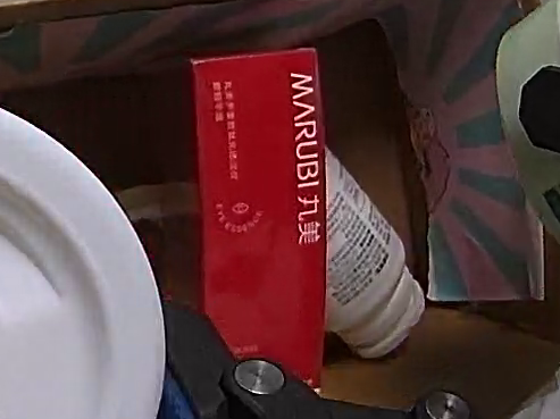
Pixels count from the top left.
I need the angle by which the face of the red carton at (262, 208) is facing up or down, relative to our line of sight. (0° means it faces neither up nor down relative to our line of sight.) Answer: 7 degrees down
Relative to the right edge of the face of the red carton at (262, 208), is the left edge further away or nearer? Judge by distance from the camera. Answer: nearer
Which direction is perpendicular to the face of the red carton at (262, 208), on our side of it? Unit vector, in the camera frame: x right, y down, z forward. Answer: (0.42, 0.11, -0.90)
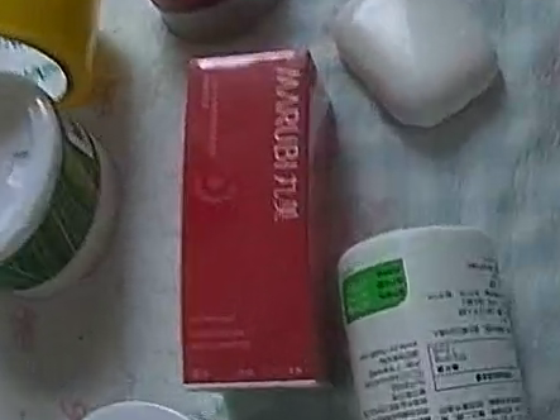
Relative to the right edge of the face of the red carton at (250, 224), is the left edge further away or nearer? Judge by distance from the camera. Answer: further away
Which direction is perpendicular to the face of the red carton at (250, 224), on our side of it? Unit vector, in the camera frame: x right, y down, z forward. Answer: (-0.22, -0.23, -0.95)
